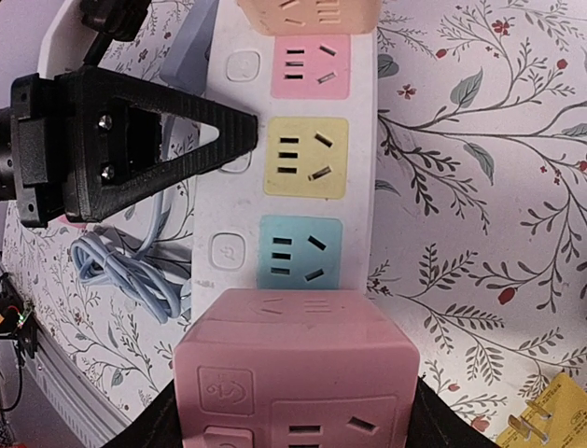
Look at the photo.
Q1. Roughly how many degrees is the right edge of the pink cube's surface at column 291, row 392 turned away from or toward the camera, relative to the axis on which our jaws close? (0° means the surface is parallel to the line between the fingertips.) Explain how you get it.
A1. Normal (right, down, forward): [0.00, 0.00, -1.00]
Line between the fingertips: [1.00, -0.02, 0.00]
Result: 0°

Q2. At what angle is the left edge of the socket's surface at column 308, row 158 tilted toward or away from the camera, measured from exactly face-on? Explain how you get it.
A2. Normal (right, down, forward): [-0.16, 0.06, -0.99]
Result: Away by 7°

